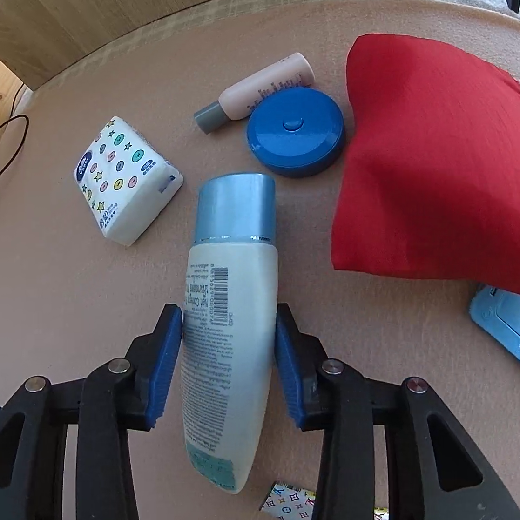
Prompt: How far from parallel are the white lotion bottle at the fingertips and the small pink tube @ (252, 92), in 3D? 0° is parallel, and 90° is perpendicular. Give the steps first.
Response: Ends: lower (213, 491); upper (241, 172)
Axis, upper to lower (right, down, forward): x=-0.07, y=0.99, z=-0.10
Other ends: right (307, 60); left (198, 127)
Other axis, left to right: x=0.86, y=-0.40, z=-0.32
Result: 65°

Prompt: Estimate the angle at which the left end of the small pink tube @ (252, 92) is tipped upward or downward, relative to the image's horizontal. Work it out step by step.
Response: Ends: left (198, 127); right (307, 60)
Result: down by 31°

